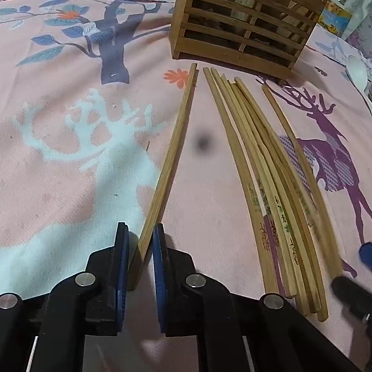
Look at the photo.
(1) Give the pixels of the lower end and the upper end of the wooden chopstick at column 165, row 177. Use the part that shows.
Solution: column 129, row 289 and column 197, row 63
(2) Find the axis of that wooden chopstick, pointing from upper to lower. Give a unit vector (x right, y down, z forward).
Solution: (-0.19, 0.80, -0.57)
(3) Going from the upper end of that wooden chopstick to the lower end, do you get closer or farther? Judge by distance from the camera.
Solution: closer
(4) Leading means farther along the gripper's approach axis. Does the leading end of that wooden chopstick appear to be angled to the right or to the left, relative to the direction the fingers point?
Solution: right
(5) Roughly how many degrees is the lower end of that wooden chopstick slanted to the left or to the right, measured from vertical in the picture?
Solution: 17° left
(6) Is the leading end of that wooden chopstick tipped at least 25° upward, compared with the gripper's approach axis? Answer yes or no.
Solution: yes
